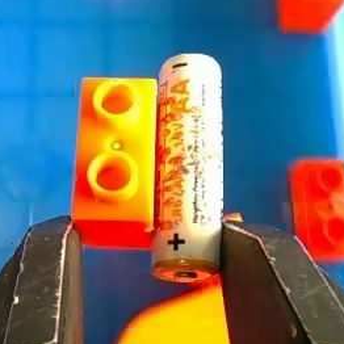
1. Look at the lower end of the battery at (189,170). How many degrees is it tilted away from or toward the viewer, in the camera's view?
Toward by 24°.
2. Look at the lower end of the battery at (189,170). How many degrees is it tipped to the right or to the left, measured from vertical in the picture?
Left by 3°.
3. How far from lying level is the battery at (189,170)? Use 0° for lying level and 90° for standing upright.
2°.
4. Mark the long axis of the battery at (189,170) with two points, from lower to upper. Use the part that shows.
(183,282) and (195,54)
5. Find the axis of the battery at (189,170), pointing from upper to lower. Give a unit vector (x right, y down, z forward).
[-0.05, 0.92, -0.38]
